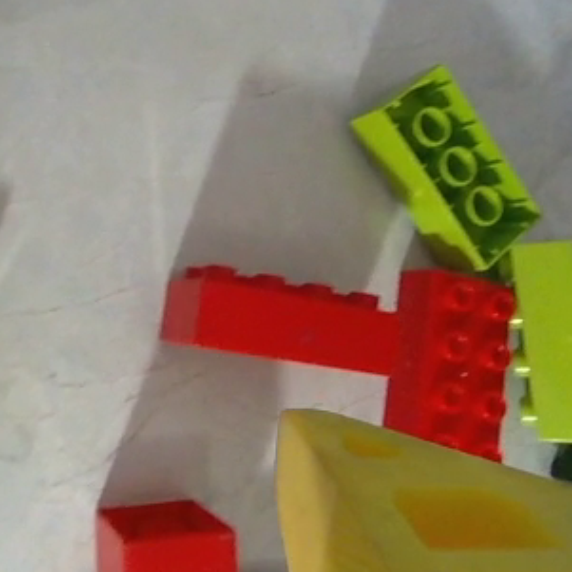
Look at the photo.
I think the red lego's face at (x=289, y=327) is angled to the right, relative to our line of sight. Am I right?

Yes.

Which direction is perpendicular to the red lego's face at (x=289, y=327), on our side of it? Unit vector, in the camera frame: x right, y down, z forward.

[0.46, -0.02, -0.89]

